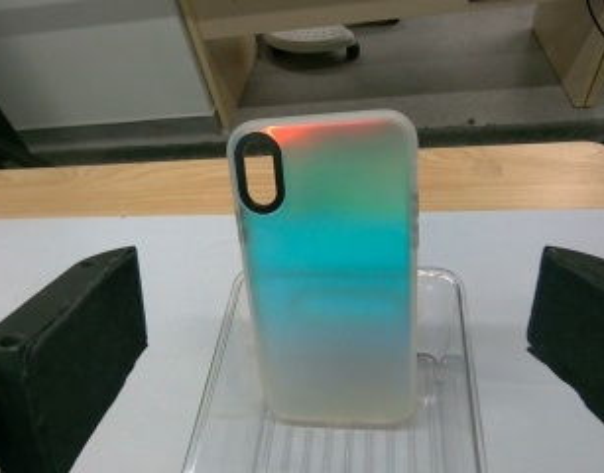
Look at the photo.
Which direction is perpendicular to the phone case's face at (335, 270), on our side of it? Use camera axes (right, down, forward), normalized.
x=-0.16, y=0.38, z=-0.91
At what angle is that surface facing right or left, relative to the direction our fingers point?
Left by 10 degrees.
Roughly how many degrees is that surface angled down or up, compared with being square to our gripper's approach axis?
Down by 4 degrees.
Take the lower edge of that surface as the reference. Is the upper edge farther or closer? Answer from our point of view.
Closer.
